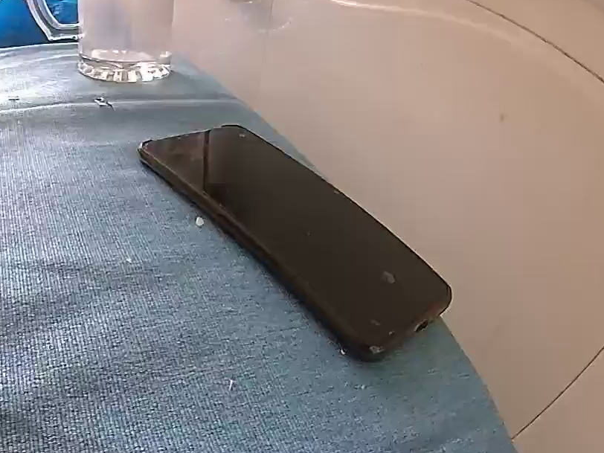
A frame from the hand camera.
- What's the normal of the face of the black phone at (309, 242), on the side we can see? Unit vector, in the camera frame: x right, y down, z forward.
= x=0.27, y=-0.79, z=-0.54
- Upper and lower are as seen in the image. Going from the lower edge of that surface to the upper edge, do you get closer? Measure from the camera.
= No.
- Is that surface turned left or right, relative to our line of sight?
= Right.
